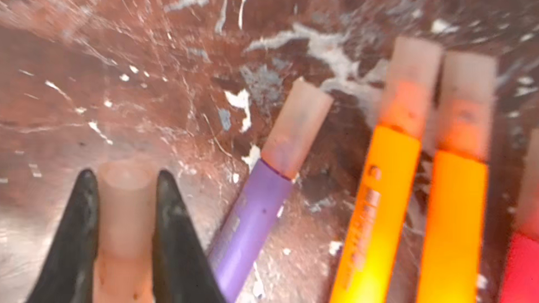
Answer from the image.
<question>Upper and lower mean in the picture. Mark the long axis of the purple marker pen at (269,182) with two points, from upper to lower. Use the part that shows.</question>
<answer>(313,85) and (218,291)</answer>
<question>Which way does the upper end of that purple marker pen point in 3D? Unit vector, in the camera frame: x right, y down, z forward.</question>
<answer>x=0.48, y=-0.87, z=-0.10</answer>
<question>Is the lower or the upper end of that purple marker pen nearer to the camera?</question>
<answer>upper</answer>
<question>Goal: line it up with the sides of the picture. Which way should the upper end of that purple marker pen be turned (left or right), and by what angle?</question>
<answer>turn it left by 25 deg</answer>
